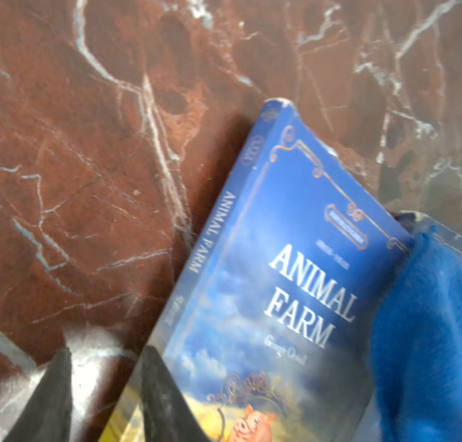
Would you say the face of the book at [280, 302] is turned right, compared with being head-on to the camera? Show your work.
Normal (right, down, forward): x=0.69, y=0.12, z=-0.71
Result: Yes
